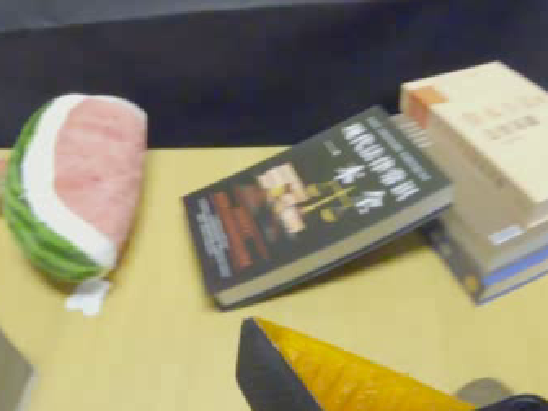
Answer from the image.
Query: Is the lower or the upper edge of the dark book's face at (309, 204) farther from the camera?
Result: The upper edge
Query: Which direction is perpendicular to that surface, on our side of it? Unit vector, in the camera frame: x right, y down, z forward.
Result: x=-0.31, y=-0.60, z=-0.74
